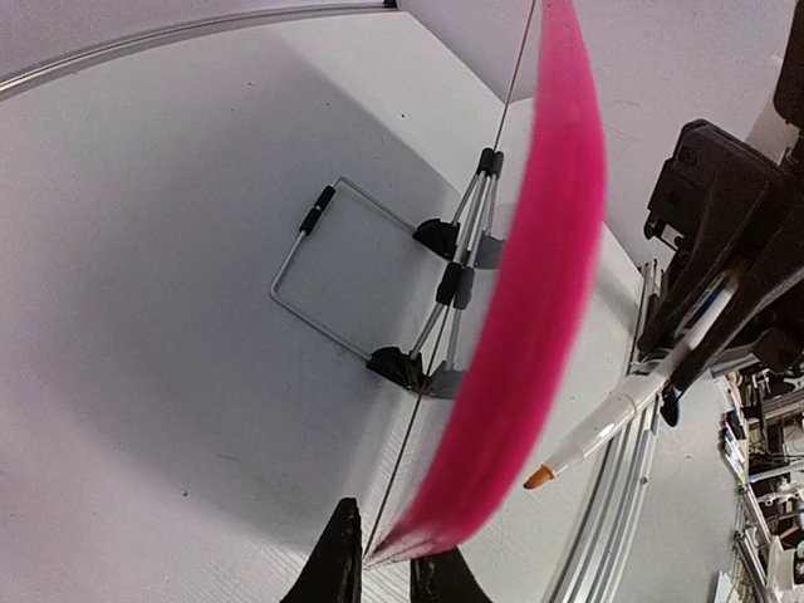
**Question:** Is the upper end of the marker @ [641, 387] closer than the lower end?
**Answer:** nope

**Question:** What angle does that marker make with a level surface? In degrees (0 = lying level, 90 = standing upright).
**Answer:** 26°

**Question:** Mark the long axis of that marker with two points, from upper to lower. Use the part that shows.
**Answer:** [741, 270] and [527, 490]

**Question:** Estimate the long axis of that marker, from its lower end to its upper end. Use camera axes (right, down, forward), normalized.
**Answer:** [0.83, -0.49, 0.26]

